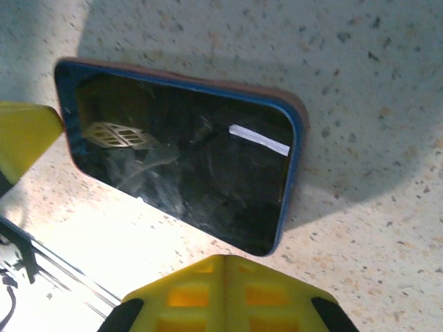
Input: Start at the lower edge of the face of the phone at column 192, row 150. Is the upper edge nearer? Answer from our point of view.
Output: Yes.
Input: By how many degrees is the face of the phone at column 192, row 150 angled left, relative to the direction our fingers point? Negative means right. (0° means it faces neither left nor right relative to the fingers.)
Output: 29
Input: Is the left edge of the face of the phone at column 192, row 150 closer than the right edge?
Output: No.
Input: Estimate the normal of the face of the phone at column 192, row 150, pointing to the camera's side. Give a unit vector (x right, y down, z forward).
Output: x=-0.50, y=0.36, z=-0.79
